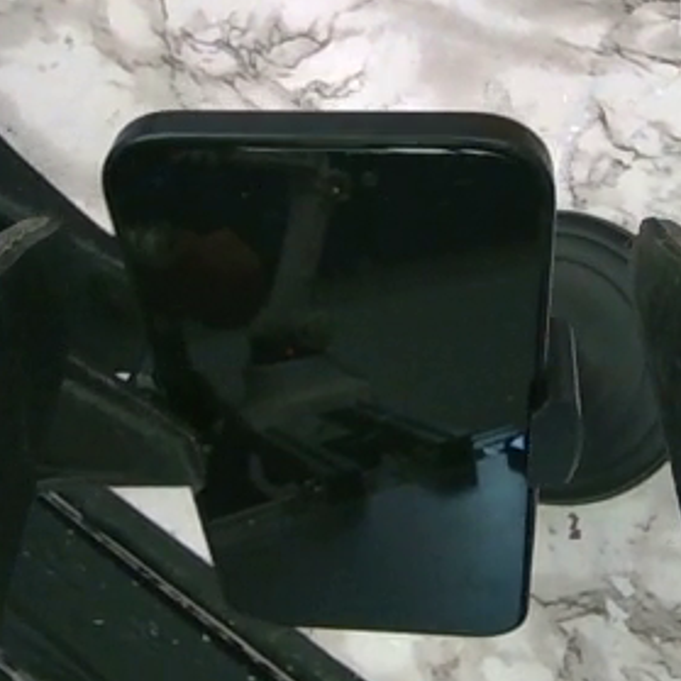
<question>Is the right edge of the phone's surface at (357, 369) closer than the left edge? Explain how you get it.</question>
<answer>Normal (right, down, forward): x=-0.13, y=0.72, z=-0.68
Result: yes</answer>
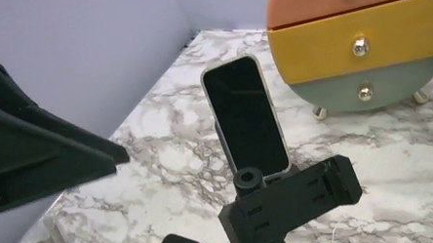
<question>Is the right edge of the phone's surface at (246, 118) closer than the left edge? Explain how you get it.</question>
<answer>Normal (right, down, forward): x=-0.26, y=0.12, z=-0.96
Result: yes</answer>
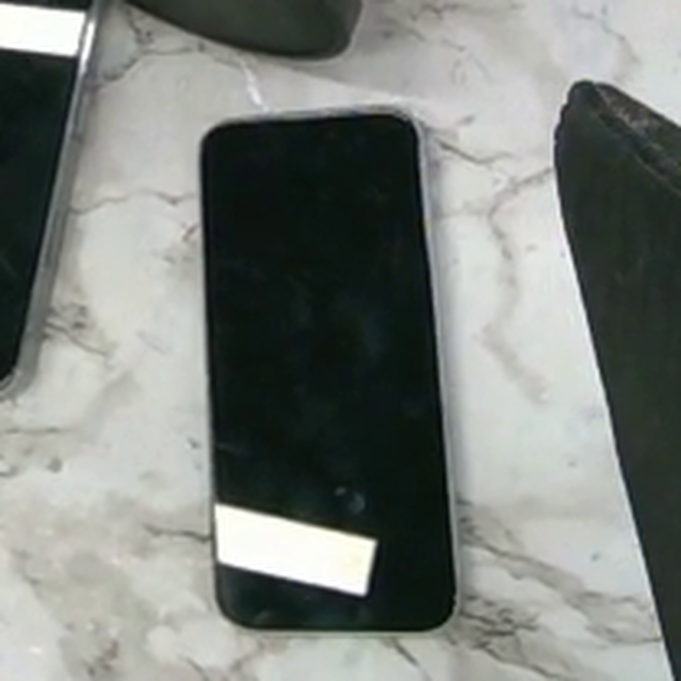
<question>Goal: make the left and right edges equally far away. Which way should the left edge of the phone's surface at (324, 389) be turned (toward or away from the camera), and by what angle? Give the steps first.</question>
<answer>Normal (right, down, forward): x=-0.19, y=0.03, z=-0.98
Result: turn it toward the camera by 12 degrees</answer>
